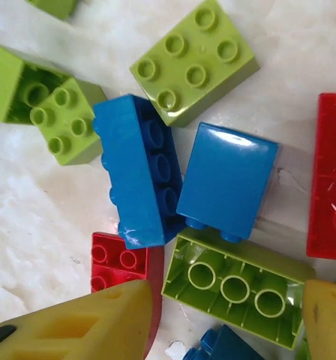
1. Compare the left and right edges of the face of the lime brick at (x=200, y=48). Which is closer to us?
The right edge
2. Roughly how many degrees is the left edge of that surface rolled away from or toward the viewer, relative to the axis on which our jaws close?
14 deg away from the viewer
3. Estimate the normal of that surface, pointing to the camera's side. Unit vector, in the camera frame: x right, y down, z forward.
(-0.41, 0.10, -0.91)
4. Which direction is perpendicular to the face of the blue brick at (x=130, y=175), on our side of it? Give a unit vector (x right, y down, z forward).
(-0.40, 0.11, -0.91)
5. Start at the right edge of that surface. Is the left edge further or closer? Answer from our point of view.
Further
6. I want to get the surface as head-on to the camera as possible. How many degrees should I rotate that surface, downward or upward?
Turn it 6 deg upward
